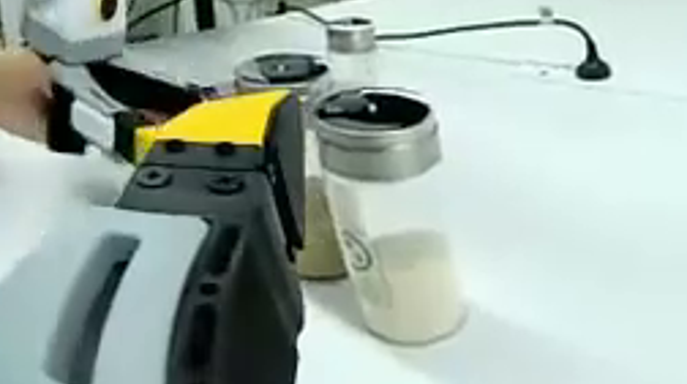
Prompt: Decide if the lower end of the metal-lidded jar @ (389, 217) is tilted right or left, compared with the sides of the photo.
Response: Right.

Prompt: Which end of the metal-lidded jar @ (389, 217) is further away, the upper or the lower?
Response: The lower end.

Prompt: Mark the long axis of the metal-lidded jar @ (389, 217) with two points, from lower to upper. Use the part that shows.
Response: (422, 344) and (367, 87)

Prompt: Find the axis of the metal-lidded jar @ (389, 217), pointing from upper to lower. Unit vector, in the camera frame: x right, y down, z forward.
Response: [0.13, 0.87, 0.47]

